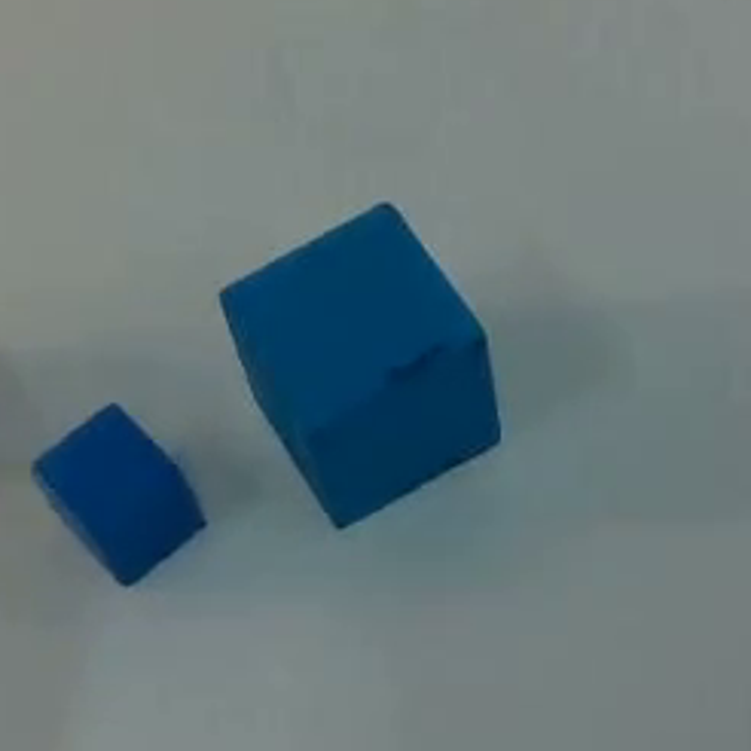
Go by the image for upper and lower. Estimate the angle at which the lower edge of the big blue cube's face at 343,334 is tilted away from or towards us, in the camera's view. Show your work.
Normal (right, down, forward): x=-0.13, y=-0.57, z=-0.81
Result: 36° towards us
